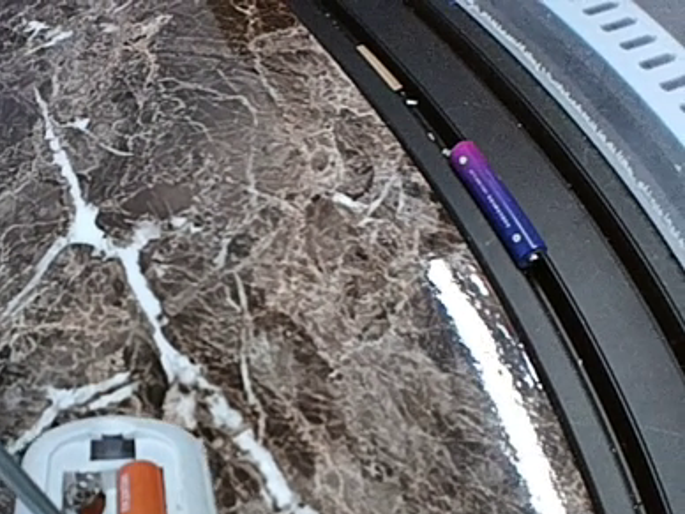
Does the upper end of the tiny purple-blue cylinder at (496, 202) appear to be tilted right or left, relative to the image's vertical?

Left

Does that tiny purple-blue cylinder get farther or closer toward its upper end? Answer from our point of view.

Farther

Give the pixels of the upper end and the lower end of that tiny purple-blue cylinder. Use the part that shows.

(455, 146) and (535, 260)

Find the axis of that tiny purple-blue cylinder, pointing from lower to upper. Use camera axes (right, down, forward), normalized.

x=-0.39, y=-0.75, z=0.53

